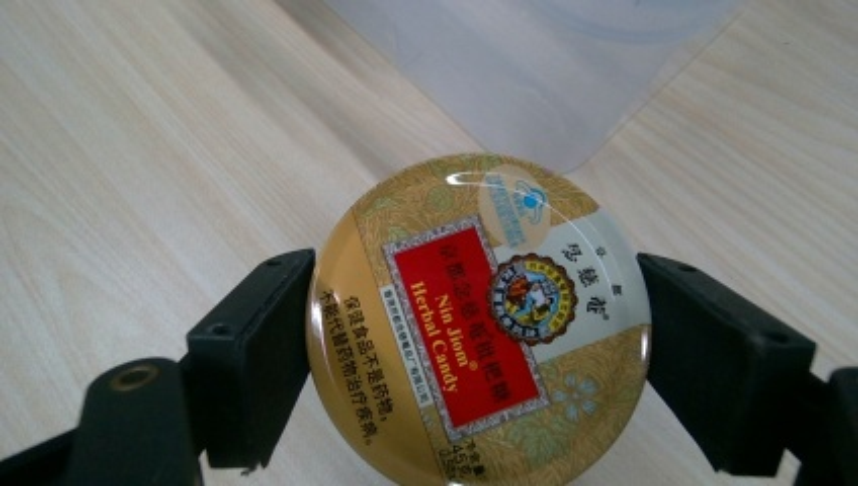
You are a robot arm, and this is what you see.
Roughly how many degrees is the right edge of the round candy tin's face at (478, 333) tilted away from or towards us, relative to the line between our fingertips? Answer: 0°
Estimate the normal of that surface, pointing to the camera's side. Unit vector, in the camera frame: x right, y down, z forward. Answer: [0.01, -0.20, -0.98]
